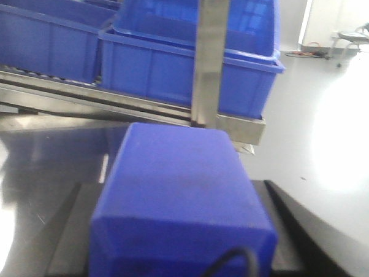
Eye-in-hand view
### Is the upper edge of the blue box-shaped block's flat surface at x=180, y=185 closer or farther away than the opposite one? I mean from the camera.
farther away

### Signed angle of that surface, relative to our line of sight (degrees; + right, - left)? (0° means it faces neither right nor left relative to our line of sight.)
7

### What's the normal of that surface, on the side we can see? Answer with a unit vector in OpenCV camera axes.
x=0.07, y=-0.90, z=-0.42

